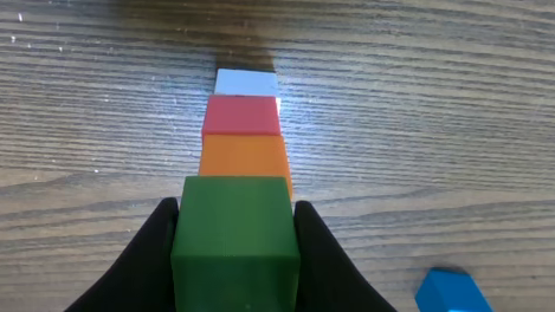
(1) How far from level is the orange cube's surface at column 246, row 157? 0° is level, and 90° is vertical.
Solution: 83°
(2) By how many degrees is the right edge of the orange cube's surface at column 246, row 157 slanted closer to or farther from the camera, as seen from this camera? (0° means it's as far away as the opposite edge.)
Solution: farther from the camera by 1°
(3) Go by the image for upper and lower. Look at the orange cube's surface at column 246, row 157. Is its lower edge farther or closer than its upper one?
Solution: closer
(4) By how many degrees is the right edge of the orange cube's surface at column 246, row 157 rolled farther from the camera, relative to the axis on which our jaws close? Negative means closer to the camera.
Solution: -1
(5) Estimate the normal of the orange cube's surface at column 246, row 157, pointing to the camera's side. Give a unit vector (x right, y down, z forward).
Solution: [0.06, -0.77, -0.64]
